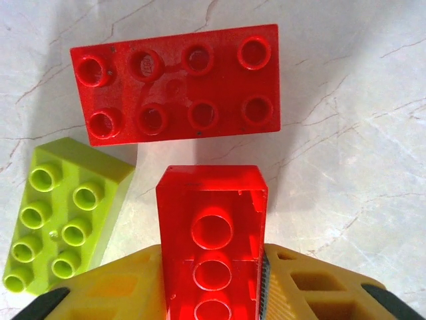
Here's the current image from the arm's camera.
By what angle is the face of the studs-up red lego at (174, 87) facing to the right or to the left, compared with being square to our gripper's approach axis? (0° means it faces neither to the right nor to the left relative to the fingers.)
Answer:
4 degrees left
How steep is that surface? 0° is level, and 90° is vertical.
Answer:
1 degree
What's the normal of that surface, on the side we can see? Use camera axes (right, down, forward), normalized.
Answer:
[-0.07, 0.27, -0.96]
